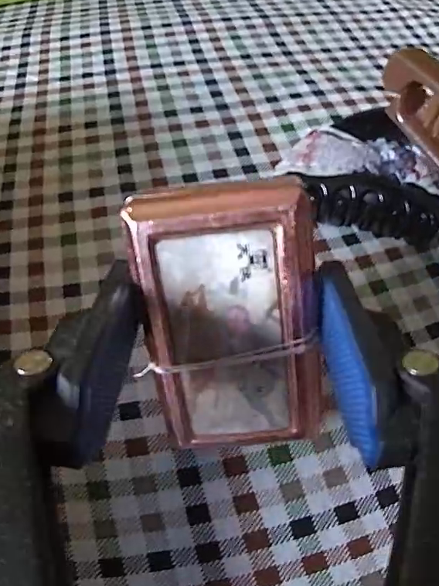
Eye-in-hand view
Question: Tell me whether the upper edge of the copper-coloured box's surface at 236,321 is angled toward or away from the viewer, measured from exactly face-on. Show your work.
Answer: Normal (right, down, forward): x=0.01, y=0.43, z=-0.90
Result: Toward

